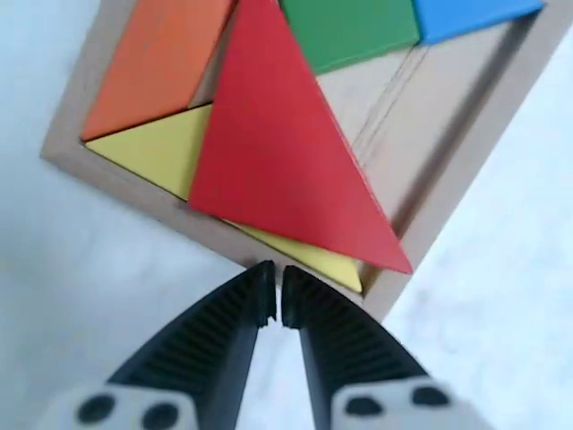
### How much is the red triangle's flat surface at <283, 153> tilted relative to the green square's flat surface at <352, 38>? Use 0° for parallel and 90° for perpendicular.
1°.

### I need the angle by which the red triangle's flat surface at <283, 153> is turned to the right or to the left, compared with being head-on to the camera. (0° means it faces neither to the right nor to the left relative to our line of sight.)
6° left.

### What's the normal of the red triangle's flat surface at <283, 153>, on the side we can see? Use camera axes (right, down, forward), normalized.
x=-0.10, y=0.18, z=-0.98

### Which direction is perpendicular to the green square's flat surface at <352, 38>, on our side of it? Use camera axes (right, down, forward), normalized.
x=-0.09, y=0.19, z=-0.98

